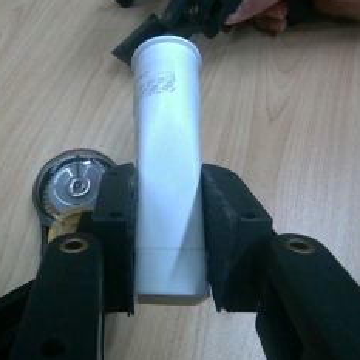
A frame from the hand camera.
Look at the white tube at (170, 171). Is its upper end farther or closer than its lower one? farther
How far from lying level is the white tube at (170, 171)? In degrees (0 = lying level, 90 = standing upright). 5°
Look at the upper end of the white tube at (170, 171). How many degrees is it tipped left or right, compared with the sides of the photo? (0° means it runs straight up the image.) 2° left
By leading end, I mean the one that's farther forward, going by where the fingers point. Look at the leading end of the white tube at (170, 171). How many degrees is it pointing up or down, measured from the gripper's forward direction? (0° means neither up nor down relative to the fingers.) 48° up
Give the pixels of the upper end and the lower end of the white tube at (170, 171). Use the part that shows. (165, 35) and (175, 303)
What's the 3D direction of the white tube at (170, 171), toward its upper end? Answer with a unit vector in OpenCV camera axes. x=-0.04, y=-0.91, z=0.41
